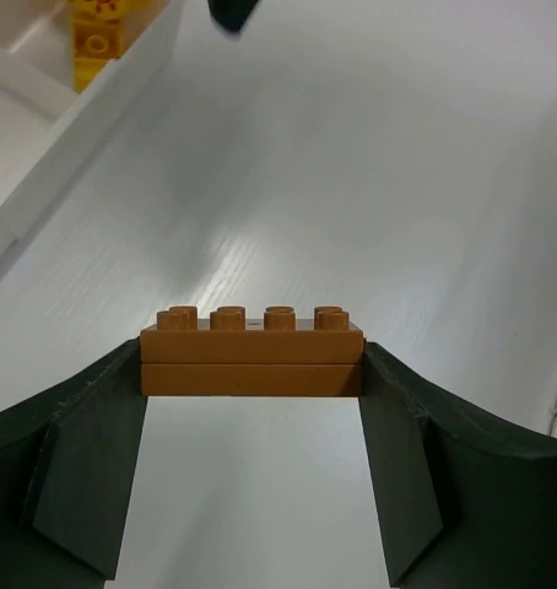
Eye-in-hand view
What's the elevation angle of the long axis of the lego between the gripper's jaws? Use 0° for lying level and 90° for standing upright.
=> 15°.
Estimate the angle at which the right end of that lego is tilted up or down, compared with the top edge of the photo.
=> 1° up.
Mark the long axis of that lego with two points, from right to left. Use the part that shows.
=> column 363, row 338 and column 140, row 342
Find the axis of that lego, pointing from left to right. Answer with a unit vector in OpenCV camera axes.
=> [1.00, -0.02, 0.01]
